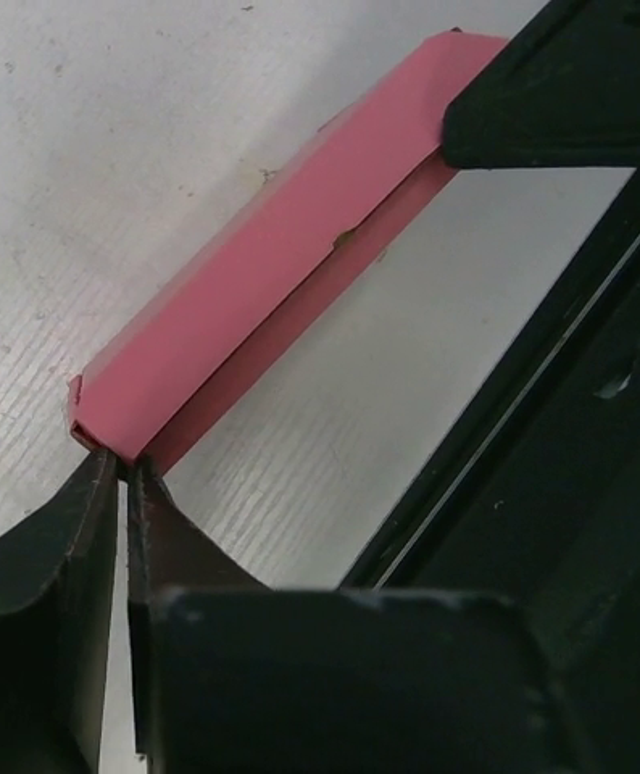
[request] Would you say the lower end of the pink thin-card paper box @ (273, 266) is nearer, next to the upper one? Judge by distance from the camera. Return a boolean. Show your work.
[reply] Ends: lower (97, 456); upper (493, 29)
Axis, upper to lower (right, down, forward): x=-0.68, y=0.73, z=-0.10
Result: true
